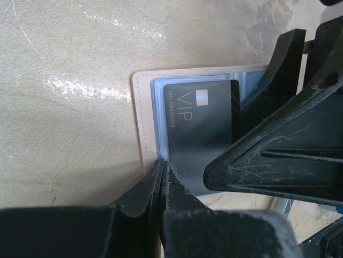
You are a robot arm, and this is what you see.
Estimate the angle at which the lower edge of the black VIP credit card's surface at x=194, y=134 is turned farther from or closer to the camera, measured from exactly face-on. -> farther from the camera by 10 deg
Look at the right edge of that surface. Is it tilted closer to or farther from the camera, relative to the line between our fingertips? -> farther from the camera
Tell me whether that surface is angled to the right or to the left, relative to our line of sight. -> to the right
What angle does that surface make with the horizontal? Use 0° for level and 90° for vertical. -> 23 deg
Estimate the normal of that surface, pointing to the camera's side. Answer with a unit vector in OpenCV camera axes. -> (0.19, 0.14, -0.97)
